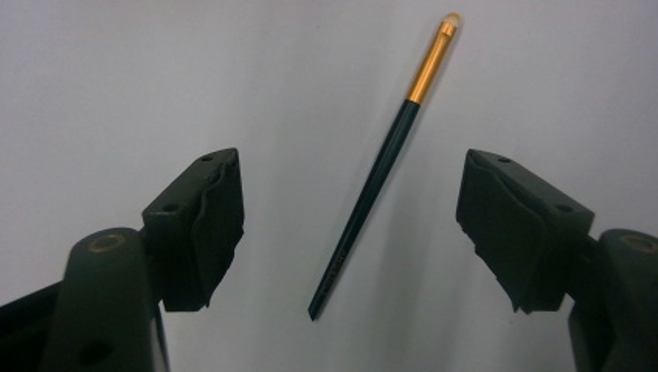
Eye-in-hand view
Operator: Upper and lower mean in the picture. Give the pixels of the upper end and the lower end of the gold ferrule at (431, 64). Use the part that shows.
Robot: (450, 23) and (413, 101)
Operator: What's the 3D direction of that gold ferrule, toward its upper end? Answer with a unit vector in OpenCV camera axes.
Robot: x=0.42, y=-0.90, z=-0.10
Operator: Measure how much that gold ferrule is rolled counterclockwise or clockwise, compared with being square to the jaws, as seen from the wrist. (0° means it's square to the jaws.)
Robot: CW by 25 degrees.
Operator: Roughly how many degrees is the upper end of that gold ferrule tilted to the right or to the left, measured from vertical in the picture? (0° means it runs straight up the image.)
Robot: Right by 26 degrees.
